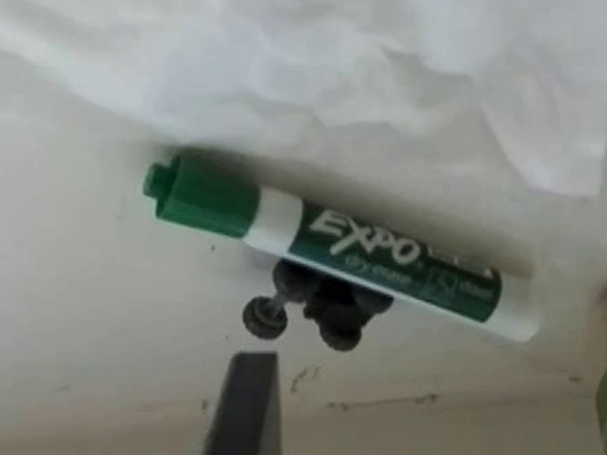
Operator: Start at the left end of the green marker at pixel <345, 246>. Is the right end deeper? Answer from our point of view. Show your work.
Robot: Ends: right <541, 319>; left <147, 173>
Axis, left to right (right, down, forward): x=0.89, y=0.33, z=0.30
Result: yes
